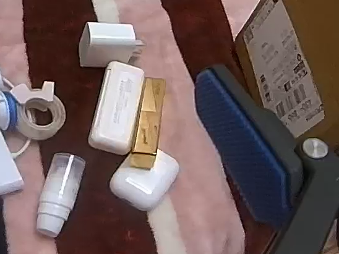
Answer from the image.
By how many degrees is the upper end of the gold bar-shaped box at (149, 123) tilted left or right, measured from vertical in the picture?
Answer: right by 8°
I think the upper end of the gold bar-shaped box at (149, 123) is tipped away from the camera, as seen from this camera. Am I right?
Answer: yes
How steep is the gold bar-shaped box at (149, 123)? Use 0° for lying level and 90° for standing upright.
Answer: 2°
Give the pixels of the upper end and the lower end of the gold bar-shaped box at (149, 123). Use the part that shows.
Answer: (155, 78) and (141, 168)
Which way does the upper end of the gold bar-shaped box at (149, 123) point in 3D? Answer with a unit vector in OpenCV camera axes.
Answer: x=0.07, y=-0.86, z=0.51
